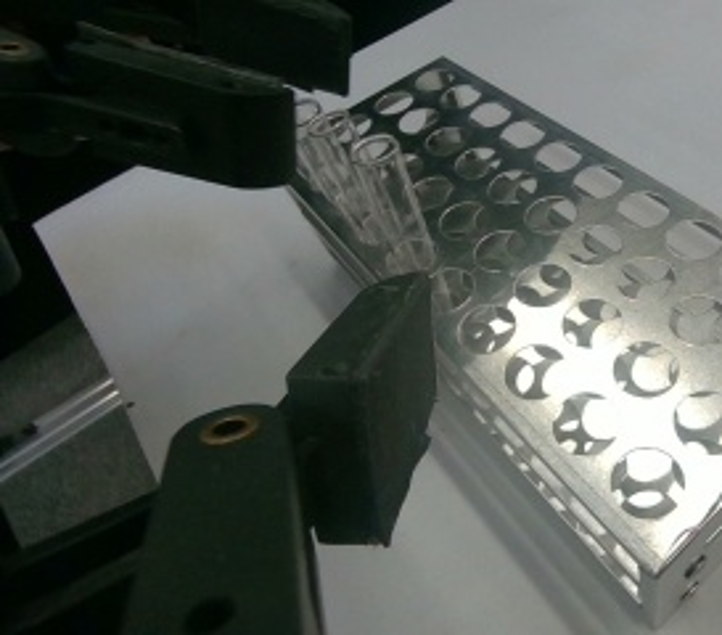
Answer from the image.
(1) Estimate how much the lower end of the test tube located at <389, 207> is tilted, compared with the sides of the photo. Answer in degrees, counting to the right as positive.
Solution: 19
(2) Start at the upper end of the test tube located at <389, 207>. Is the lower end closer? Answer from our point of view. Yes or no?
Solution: yes
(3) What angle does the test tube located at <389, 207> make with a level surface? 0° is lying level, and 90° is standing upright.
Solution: 5°
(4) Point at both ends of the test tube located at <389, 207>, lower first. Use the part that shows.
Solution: <411, 274> and <365, 137>
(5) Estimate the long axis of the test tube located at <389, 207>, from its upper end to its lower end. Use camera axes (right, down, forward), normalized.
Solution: x=0.19, y=0.76, z=-0.62
